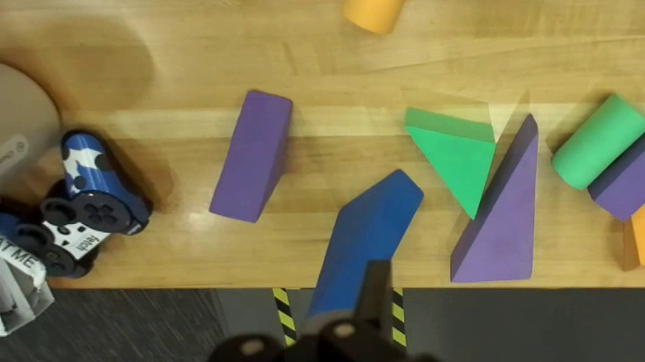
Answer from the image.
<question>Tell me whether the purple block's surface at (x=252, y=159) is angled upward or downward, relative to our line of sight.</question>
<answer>upward</answer>
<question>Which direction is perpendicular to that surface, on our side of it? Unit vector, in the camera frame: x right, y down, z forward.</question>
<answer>(0.01, -0.22, -0.98)</answer>
